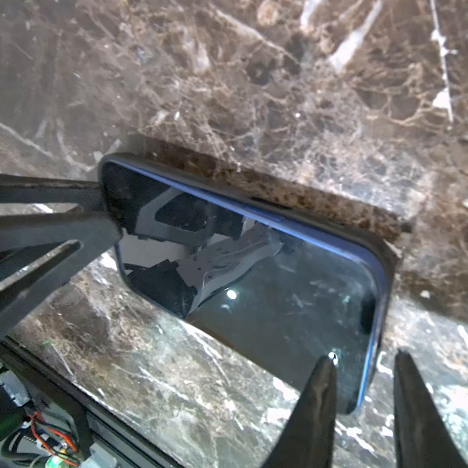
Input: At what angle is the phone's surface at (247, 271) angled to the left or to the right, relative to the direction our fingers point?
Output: Left by 23 degrees
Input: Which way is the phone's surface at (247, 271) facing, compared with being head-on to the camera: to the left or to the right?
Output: Left
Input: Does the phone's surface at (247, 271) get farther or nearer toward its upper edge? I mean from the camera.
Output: Nearer
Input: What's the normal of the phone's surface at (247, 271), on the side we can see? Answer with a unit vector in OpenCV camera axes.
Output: (-0.70, 0.39, -0.61)
